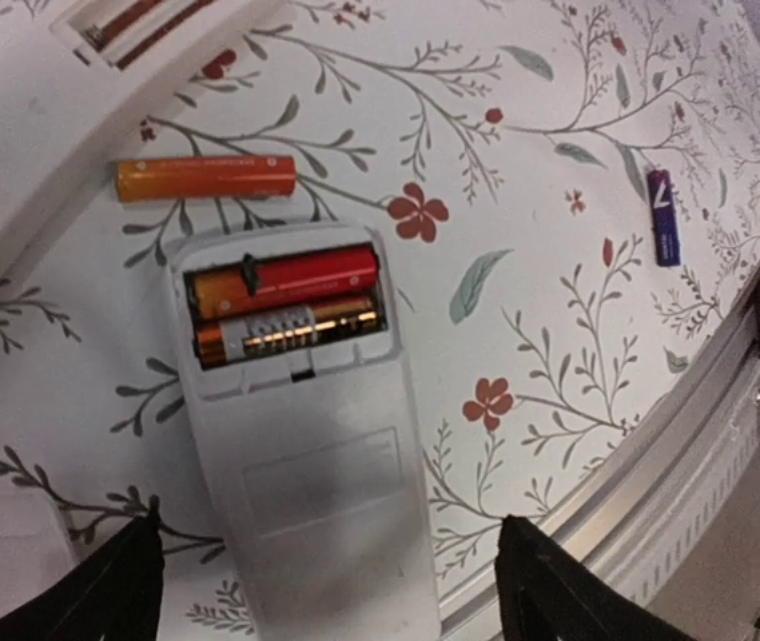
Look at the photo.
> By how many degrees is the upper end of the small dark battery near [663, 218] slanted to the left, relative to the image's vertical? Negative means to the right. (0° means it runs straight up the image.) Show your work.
Ends: upper [655, 168]; lower [669, 267]
Result: 8
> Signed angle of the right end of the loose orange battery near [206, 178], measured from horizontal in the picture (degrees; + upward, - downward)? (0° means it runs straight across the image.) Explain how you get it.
Ends: right [297, 176]; left [115, 183]
Result: 2
